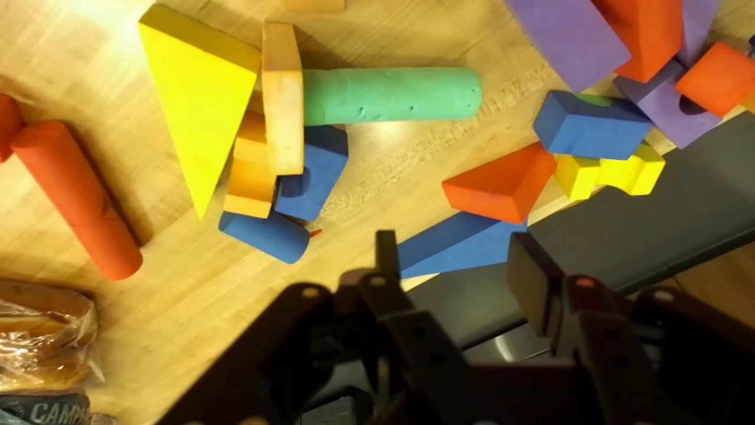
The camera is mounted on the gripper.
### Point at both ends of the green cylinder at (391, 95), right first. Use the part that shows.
(481, 91) and (302, 99)

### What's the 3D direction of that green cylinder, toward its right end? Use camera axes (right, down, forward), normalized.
x=0.97, y=-0.10, z=0.21

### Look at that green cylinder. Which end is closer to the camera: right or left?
The left end

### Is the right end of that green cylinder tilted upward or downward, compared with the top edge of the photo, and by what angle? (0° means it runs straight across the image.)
Upward by 3 degrees

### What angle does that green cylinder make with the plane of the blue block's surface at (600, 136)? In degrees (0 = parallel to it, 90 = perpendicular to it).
9 degrees

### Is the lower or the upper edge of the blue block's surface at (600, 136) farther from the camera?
The lower edge

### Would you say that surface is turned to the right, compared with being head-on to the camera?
Yes

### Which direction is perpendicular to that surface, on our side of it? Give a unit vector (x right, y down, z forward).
x=0.07, y=0.66, z=-0.75

